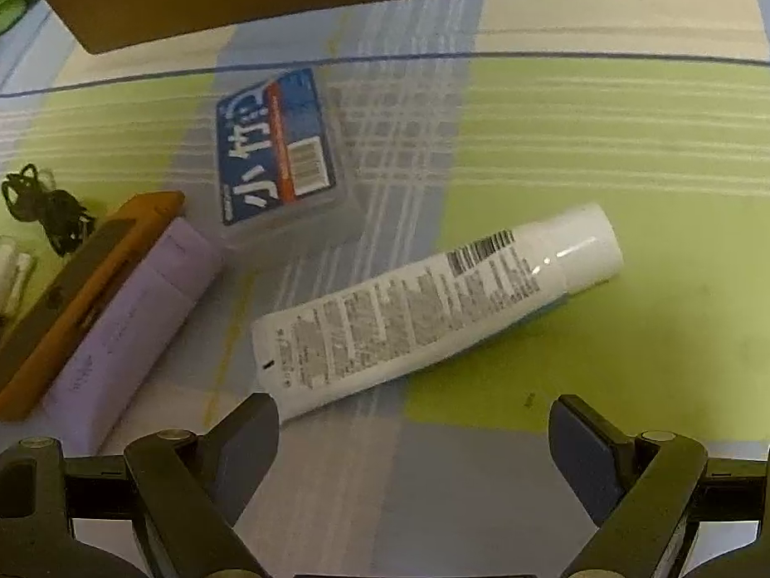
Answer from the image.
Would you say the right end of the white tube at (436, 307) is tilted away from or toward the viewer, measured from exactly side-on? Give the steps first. Ends: right (614, 234); left (256, 376)
Axis, left to right (right, down, forward): (0.87, -0.36, -0.34)
Result: toward the viewer
